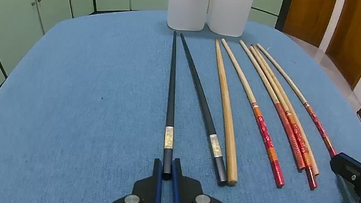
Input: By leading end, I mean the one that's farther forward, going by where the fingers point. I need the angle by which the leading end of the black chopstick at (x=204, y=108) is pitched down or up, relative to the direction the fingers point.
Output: 34 deg up.
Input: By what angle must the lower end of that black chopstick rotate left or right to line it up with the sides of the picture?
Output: Turn it 16 deg left.
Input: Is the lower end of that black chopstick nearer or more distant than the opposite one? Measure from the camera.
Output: Nearer.
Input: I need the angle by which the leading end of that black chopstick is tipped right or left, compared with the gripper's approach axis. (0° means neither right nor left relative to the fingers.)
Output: 5 deg left.
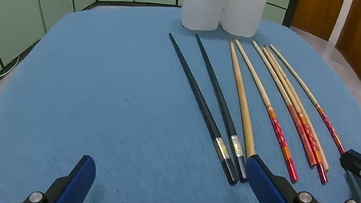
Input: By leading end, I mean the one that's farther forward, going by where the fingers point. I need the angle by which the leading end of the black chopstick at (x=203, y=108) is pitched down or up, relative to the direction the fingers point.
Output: 31 deg up.
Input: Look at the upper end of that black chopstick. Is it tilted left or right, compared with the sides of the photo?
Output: Left.
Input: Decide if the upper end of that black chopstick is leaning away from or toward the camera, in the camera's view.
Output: Away.
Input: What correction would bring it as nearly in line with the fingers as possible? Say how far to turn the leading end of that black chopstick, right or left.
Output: Turn it 14 deg right.
